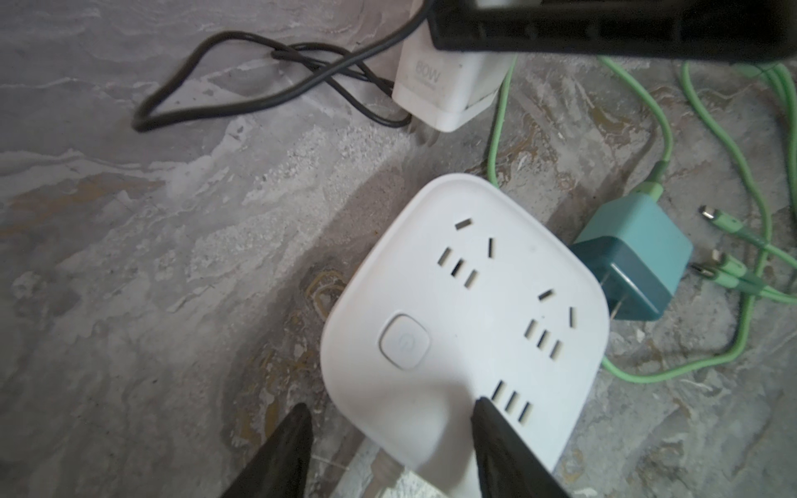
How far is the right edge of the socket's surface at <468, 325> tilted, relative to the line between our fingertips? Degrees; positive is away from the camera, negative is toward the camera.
9
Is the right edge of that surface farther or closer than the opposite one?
Farther
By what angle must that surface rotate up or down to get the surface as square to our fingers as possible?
Turn it 36 degrees down
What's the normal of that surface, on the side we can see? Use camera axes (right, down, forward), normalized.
[0.19, -0.18, -0.96]
